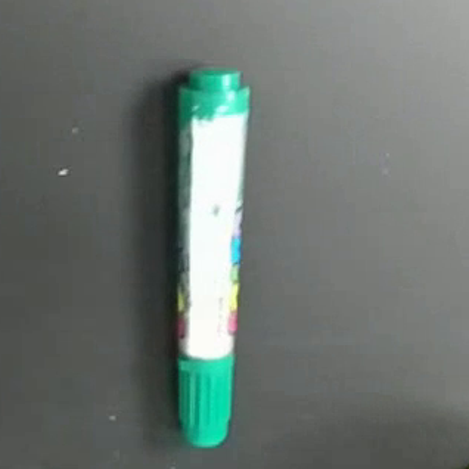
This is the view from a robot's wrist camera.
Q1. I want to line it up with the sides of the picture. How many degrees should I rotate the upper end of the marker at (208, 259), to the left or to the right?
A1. Turn it 2° to the left.

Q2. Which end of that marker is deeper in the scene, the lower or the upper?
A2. The lower end.

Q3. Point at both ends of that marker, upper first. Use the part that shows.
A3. (217, 68) and (200, 446)

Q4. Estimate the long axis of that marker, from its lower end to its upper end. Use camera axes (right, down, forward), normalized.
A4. (0.04, -0.94, -0.33)

